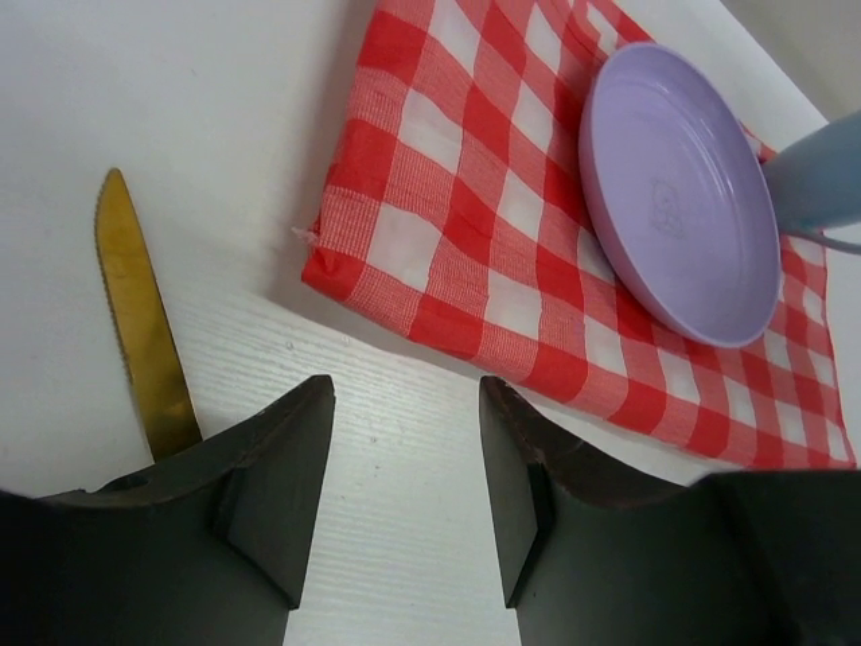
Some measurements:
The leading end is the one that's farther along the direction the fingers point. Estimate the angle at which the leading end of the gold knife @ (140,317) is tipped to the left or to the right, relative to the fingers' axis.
19 deg left

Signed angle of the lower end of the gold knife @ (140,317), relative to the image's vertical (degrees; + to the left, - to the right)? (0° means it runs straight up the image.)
-14

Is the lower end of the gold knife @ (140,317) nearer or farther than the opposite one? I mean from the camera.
Nearer

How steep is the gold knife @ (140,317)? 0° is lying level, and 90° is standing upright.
1 deg

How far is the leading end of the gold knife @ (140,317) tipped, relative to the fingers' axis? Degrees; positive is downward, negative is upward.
-35

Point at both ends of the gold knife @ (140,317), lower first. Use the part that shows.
(174,455) and (104,169)

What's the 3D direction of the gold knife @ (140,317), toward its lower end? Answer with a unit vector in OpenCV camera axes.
[0.27, 0.96, -0.08]

